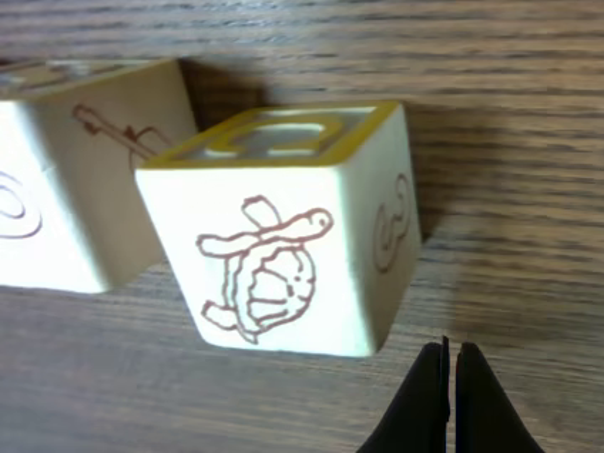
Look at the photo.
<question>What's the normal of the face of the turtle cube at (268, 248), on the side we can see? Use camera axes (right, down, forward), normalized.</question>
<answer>[-0.40, 0.46, -0.79]</answer>
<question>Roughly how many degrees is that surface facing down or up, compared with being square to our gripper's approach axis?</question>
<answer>0°</answer>
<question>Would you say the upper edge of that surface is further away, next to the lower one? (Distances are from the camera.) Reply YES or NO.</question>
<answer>NO</answer>
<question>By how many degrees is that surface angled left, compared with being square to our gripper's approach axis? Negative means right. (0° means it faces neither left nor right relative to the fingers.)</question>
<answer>7</answer>
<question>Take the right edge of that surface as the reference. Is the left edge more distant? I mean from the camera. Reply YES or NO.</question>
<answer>YES</answer>
